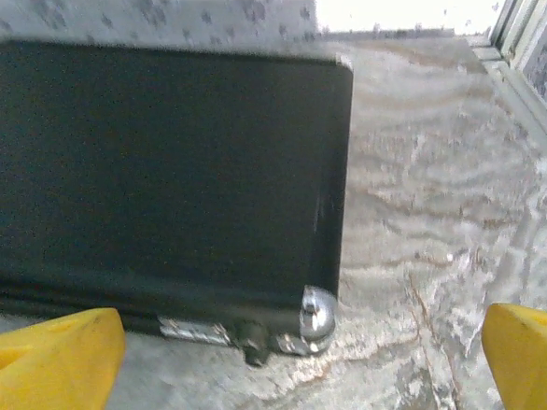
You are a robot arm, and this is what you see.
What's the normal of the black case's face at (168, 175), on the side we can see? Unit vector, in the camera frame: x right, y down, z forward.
[-0.05, -0.59, -0.80]
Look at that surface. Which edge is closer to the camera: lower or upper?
lower
